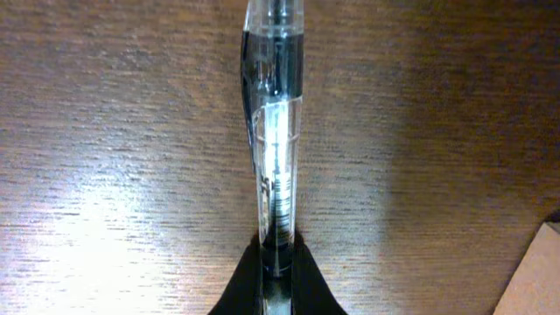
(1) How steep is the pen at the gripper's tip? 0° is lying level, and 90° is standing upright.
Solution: 7°
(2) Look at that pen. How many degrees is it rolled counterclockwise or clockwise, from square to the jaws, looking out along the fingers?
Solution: 1° CCW
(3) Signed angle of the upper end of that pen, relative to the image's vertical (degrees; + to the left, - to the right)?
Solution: 1
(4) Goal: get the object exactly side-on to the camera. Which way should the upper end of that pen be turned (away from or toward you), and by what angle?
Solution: turn it 22° away from me
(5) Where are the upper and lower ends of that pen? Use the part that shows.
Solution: column 273, row 0 and column 276, row 277
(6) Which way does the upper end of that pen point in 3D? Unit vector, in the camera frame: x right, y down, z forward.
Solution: (0.00, -0.93, -0.36)
